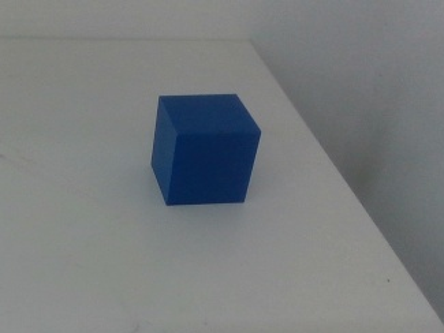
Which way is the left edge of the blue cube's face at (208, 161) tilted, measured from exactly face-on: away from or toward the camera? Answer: toward the camera
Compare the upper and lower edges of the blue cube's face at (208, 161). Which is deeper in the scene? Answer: the lower edge
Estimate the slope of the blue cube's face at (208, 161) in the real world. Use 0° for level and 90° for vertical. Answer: 86 degrees
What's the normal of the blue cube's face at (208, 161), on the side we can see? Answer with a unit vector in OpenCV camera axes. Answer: (0.26, 0.58, -0.77)
